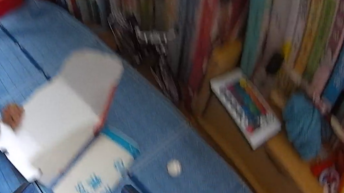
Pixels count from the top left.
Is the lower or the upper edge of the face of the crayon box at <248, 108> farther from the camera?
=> upper
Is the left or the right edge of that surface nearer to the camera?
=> left
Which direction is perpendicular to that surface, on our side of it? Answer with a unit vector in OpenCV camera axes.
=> [0.13, -0.56, -0.82]
